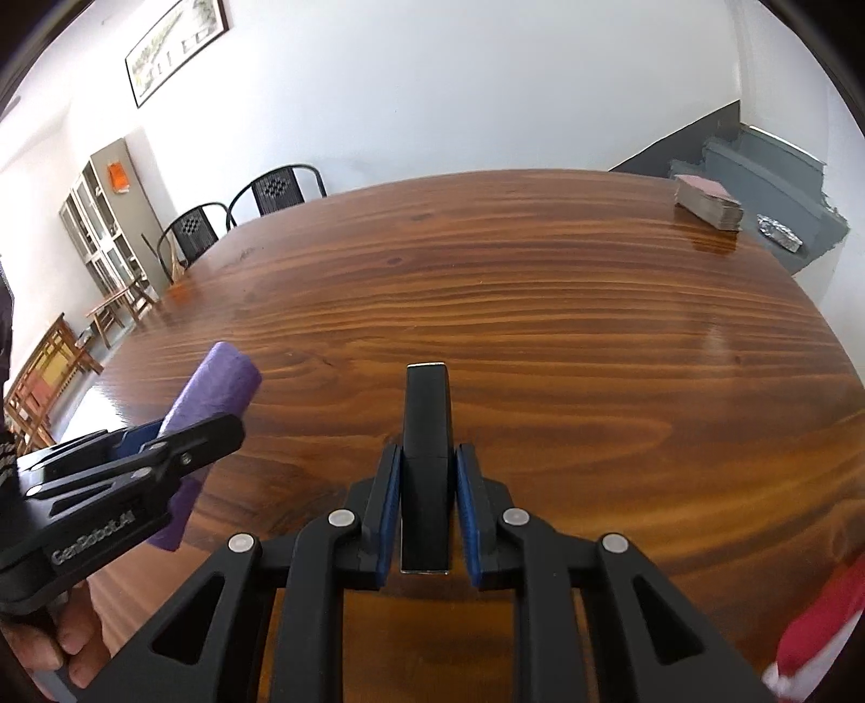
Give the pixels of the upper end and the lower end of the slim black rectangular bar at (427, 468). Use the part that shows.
(428, 362) and (426, 573)
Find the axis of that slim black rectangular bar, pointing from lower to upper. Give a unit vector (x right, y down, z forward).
x=0.00, y=-0.78, z=0.63
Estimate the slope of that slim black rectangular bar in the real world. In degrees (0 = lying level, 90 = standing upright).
7°.
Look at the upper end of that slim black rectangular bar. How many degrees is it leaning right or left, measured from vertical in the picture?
1° right.
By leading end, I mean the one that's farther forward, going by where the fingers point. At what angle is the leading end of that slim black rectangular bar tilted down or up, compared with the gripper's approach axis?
40° up.
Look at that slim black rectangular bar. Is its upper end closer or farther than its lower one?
Farther.
